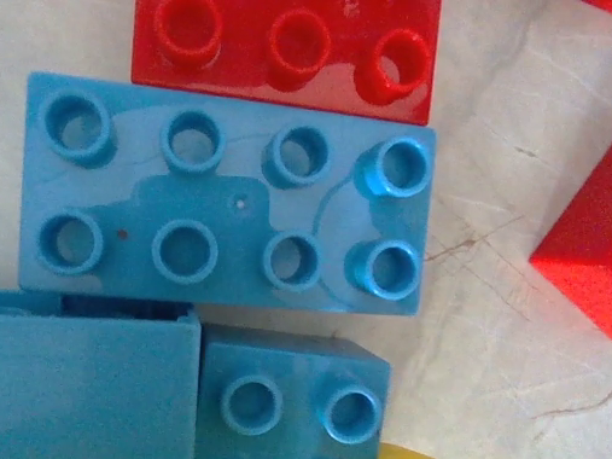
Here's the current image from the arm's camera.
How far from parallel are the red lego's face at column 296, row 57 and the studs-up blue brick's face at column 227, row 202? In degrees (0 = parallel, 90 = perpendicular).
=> 0 degrees
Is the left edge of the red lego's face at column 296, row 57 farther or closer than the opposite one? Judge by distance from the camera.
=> closer
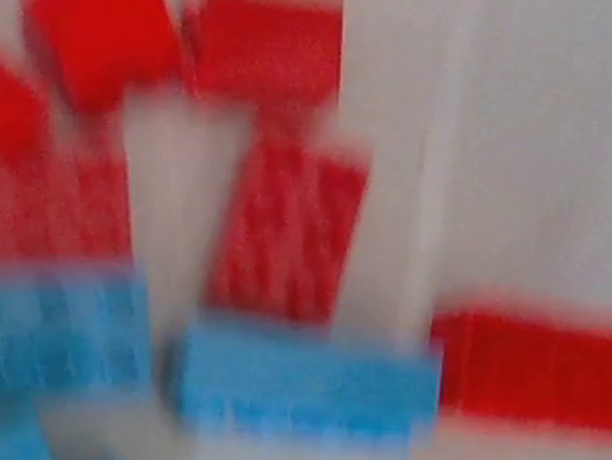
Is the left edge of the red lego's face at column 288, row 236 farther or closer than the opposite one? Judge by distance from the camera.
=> closer
